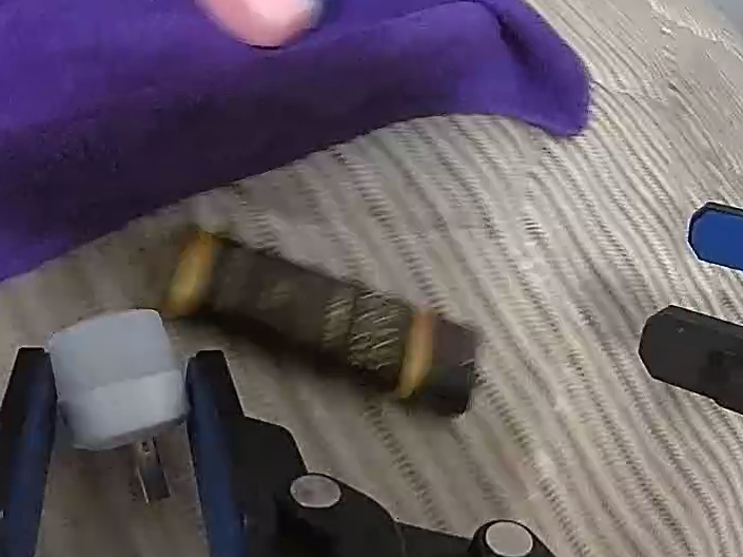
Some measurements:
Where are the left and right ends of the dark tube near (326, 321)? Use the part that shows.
(173, 259) and (479, 380)
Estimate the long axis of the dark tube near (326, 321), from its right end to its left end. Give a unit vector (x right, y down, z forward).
(-0.89, -0.36, -0.28)
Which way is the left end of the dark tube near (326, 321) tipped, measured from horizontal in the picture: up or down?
Up.
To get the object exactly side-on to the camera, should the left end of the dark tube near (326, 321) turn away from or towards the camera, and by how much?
Turn it away from the camera by 15°.
